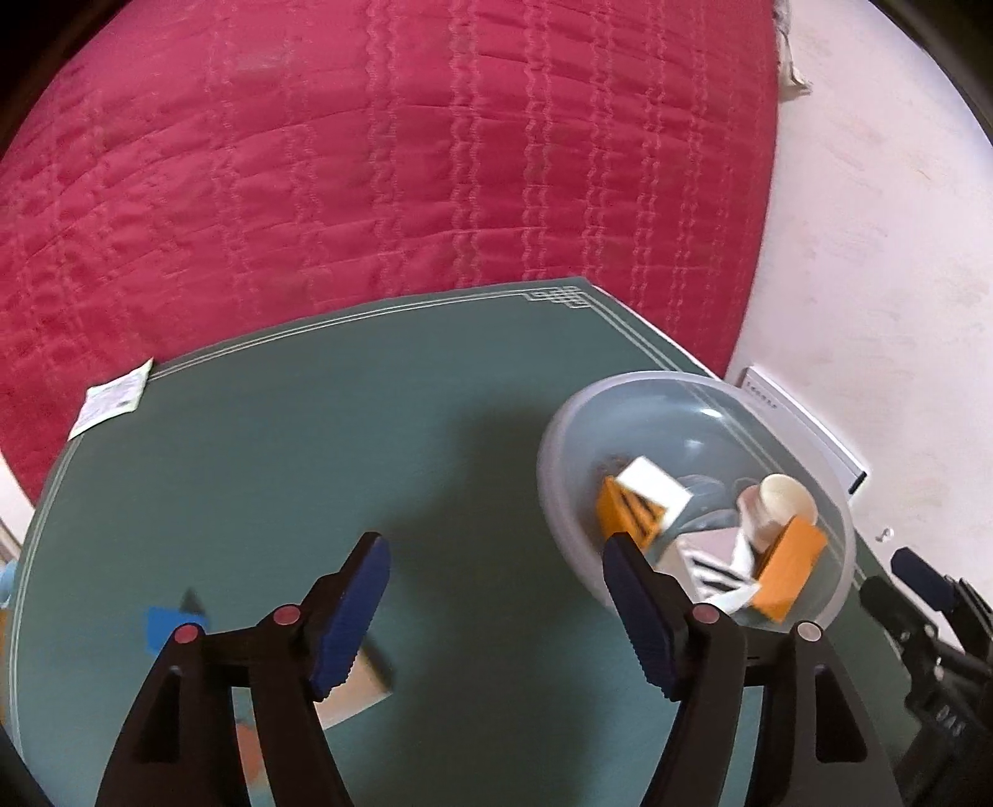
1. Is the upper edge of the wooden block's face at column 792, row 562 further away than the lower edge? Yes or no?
yes
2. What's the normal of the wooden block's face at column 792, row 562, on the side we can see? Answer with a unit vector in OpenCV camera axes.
(-0.16, -0.55, -0.82)
